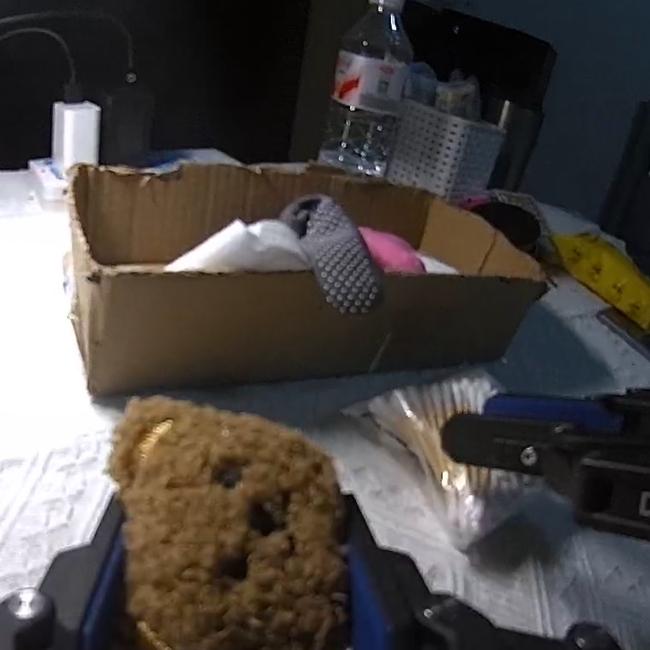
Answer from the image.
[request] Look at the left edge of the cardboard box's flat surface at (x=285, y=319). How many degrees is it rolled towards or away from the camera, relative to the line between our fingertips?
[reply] 15° towards
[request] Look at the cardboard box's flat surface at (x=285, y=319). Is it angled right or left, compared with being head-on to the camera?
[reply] right
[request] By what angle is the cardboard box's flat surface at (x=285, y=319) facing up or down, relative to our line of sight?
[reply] 46° down
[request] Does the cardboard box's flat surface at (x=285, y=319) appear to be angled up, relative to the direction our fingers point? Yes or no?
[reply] no
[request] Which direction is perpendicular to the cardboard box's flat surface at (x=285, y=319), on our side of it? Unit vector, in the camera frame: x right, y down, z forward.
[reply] x=0.38, y=0.68, z=-0.62
